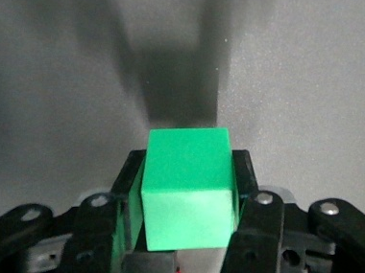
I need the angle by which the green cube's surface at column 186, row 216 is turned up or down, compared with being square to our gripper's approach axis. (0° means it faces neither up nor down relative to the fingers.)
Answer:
16 degrees down
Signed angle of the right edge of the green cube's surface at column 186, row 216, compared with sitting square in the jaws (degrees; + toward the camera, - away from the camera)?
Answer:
-5
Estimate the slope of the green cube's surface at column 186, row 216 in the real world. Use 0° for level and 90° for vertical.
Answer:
8 degrees
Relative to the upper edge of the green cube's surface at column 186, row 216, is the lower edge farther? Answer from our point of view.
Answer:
yep
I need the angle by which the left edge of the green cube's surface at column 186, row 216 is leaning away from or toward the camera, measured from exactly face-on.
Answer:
3 degrees toward
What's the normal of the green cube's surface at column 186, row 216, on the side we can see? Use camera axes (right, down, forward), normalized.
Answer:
x=0.02, y=0.56, z=-0.83
